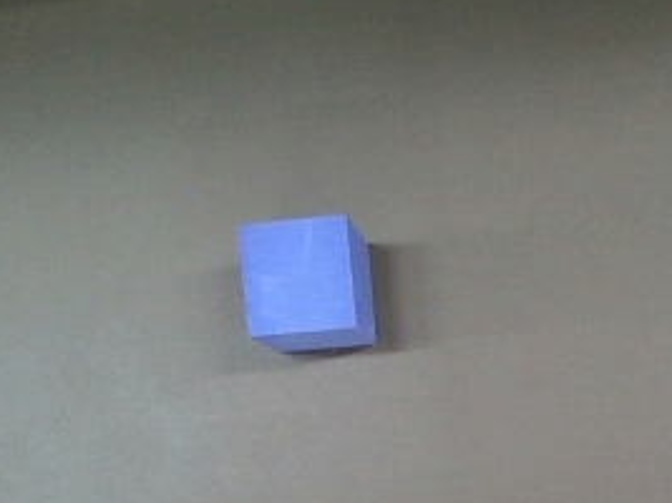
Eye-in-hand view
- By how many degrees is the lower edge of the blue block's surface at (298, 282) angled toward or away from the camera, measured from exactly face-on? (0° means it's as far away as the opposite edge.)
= 10 degrees toward
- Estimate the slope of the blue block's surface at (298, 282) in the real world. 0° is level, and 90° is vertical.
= 2 degrees
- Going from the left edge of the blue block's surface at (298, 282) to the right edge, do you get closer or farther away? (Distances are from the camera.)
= closer
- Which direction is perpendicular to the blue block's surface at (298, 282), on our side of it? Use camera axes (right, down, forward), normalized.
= [-0.17, -0.21, -0.96]
